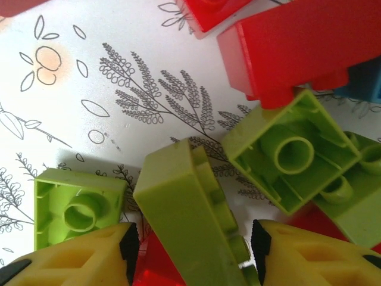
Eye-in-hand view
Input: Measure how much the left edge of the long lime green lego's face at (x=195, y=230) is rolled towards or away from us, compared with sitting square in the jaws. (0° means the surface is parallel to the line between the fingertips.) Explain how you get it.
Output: Normal (right, down, forward): [-0.02, 0.33, -0.94]
Line between the fingertips: [1.00, -0.02, -0.01]
Result: Away by 1 degree
